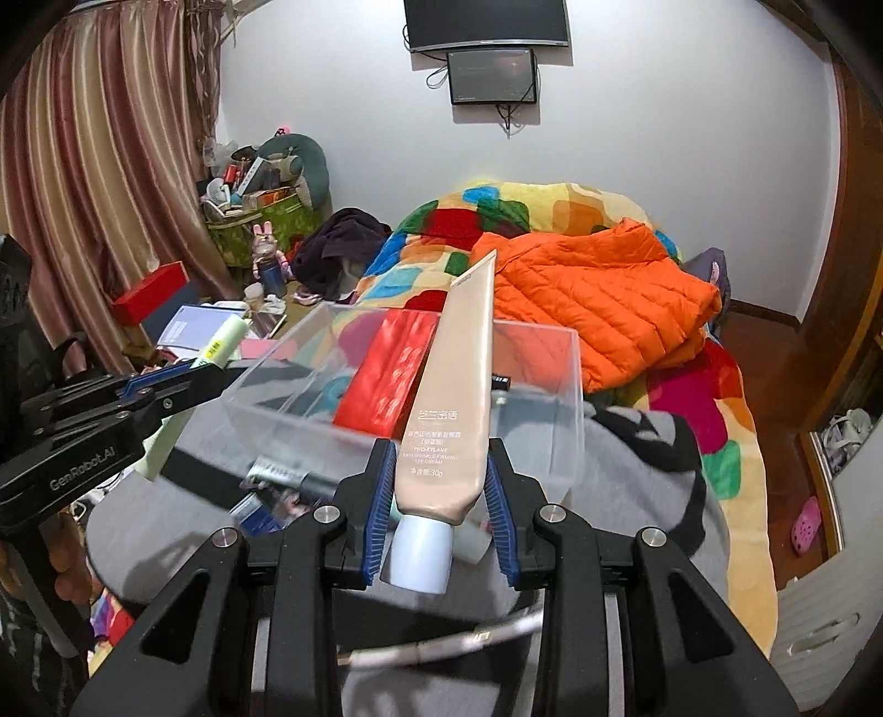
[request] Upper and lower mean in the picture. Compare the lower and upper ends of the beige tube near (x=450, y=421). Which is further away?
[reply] upper
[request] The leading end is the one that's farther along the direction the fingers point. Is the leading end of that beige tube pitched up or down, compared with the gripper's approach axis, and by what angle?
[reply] up by 43 degrees
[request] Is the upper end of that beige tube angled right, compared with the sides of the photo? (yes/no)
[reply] yes
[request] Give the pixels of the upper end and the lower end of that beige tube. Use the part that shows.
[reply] (x=481, y=249) and (x=414, y=590)
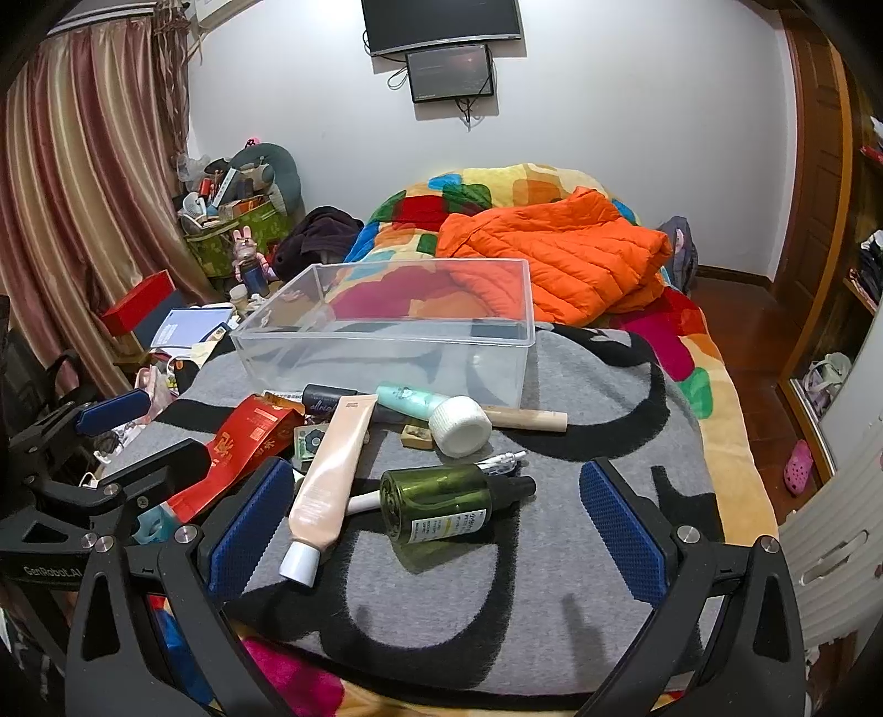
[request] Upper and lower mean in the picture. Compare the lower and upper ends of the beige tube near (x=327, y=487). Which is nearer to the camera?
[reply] lower
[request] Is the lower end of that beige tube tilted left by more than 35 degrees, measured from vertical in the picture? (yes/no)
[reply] no
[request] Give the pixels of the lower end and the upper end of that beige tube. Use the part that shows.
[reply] (x=296, y=584) and (x=362, y=390)
